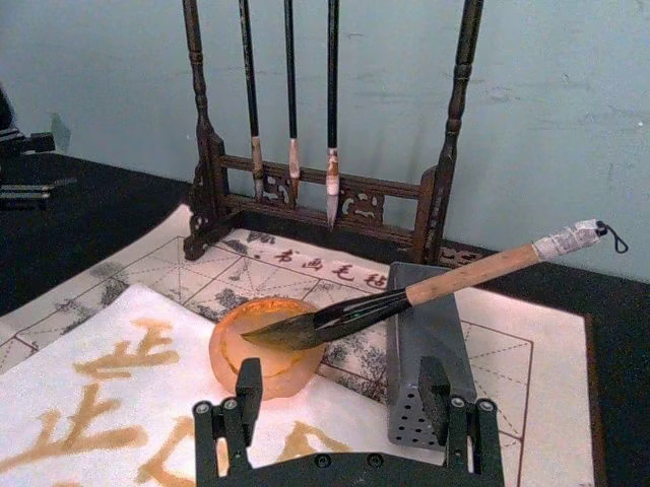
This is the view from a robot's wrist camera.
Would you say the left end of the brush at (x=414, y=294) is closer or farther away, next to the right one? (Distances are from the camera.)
farther away

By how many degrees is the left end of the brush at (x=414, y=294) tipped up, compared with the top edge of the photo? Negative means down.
-19

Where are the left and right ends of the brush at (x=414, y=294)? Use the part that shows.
(x=246, y=351) and (x=609, y=226)

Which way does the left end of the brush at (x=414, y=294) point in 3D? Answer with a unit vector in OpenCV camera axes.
[-0.86, 0.37, 0.35]

